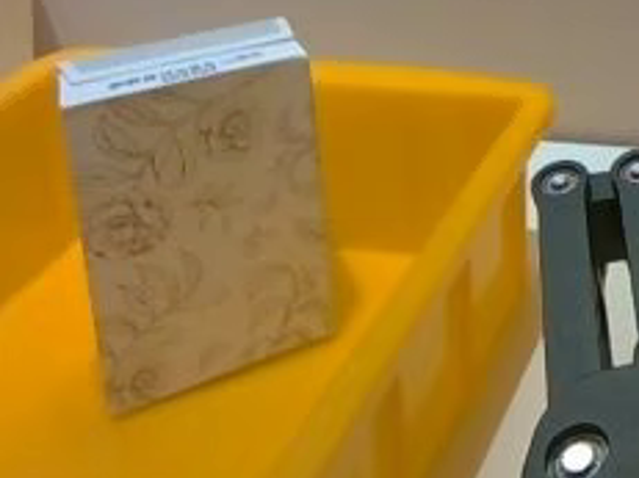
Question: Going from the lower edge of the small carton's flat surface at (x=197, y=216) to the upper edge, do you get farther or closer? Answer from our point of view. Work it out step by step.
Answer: Normal (right, down, forward): [0.22, 0.50, -0.83]
Result: Closer

